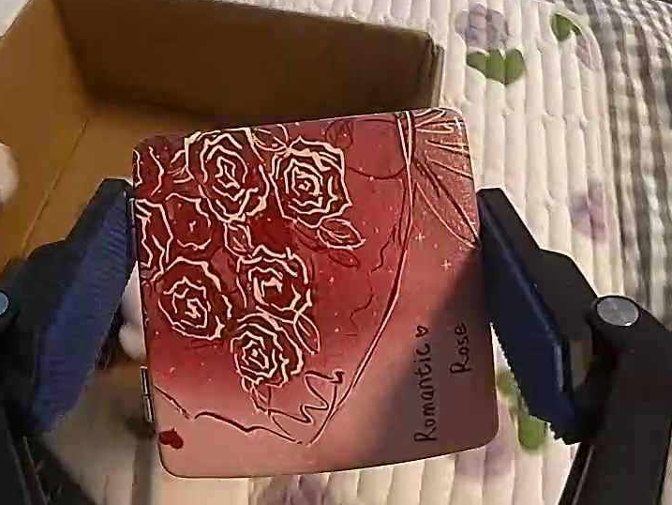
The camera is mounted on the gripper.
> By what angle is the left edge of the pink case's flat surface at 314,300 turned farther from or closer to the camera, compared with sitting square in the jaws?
farther from the camera by 3°
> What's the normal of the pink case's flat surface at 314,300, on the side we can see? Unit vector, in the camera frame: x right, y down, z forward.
(0.01, 0.01, -1.00)
